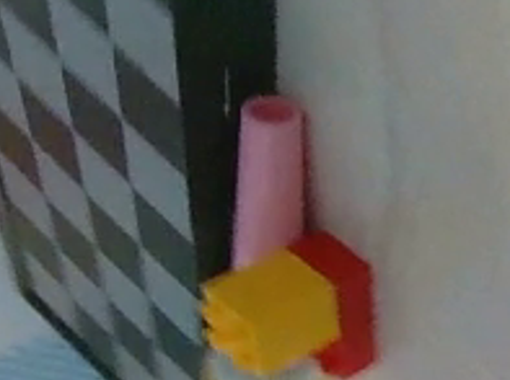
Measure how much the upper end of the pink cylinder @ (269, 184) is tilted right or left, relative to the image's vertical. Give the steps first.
Ends: upper (276, 96); lower (262, 270)
Result: Right by 5°.
